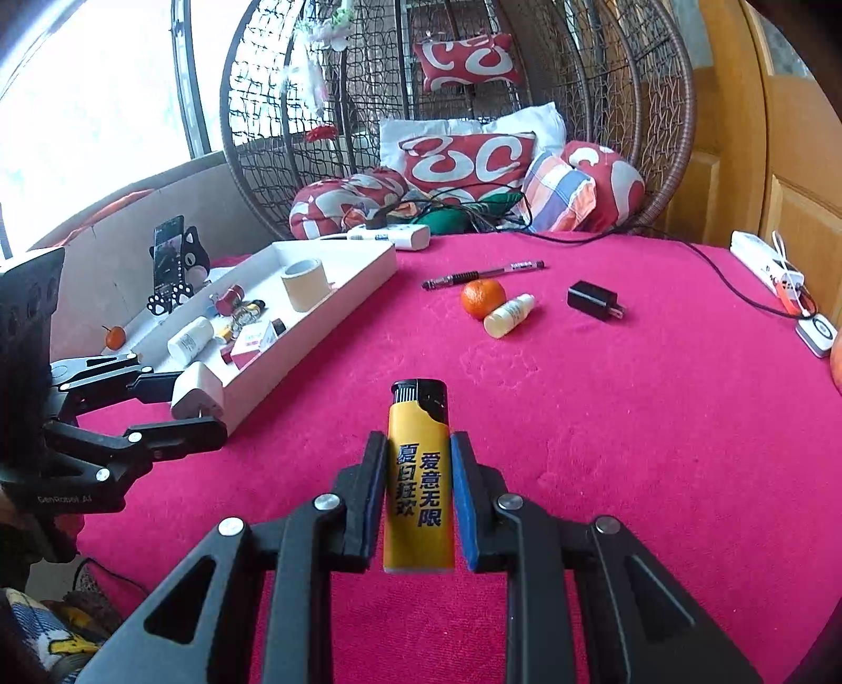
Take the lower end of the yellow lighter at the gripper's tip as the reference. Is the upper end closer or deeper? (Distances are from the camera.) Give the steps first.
Ends: upper 419,378; lower 417,573
Axis, lower to upper (right, down, forward): x=0.00, y=-0.75, z=0.66
Result: Deeper

